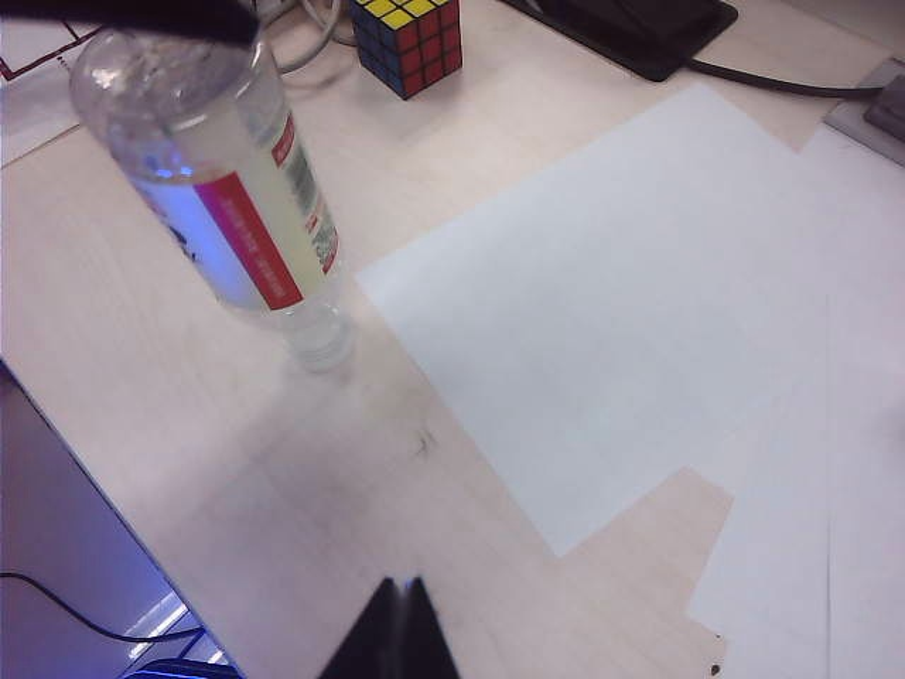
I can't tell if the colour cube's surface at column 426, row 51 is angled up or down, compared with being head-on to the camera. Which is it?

down

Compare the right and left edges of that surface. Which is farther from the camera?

right

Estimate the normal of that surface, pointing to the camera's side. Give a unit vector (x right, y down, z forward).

[0.62, 0.66, -0.43]

